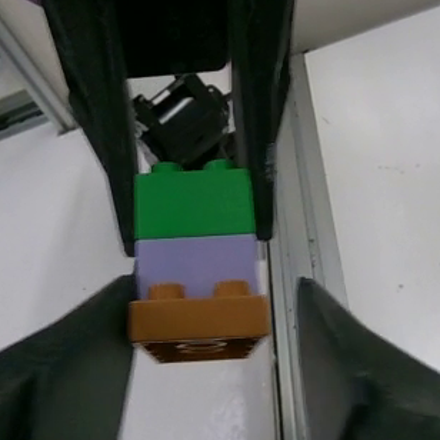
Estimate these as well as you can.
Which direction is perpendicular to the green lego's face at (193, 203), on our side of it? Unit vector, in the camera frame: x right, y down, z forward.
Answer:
x=0.00, y=-0.40, z=-0.91
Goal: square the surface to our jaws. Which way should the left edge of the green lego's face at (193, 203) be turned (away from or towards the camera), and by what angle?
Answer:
Turn it 2° away from the camera
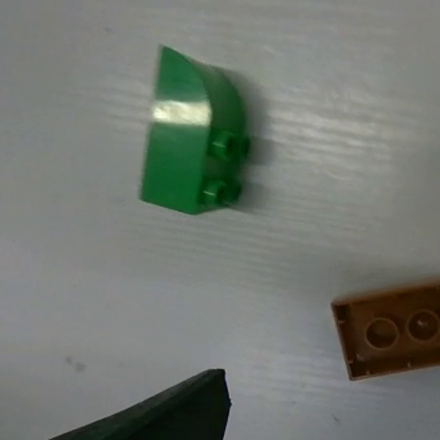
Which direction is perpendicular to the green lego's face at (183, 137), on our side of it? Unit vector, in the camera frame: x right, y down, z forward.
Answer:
x=-0.36, y=0.09, z=-0.93
